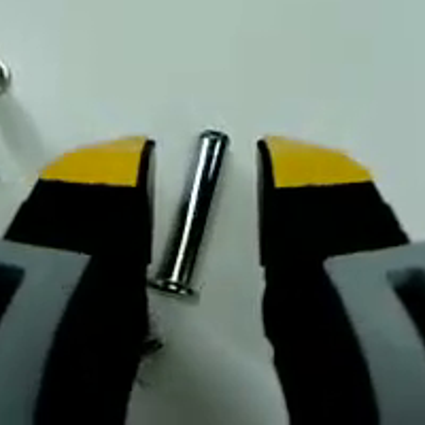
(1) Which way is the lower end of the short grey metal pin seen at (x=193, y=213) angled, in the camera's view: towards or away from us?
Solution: Towards.
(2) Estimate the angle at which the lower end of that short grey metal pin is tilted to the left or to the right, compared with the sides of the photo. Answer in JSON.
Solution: {"direction": "left", "degrees": 15}
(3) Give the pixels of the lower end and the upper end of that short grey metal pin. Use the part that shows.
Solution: (x=170, y=294) and (x=215, y=130)
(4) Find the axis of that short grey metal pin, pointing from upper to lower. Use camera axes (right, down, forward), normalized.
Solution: x=-0.21, y=0.92, z=-0.34
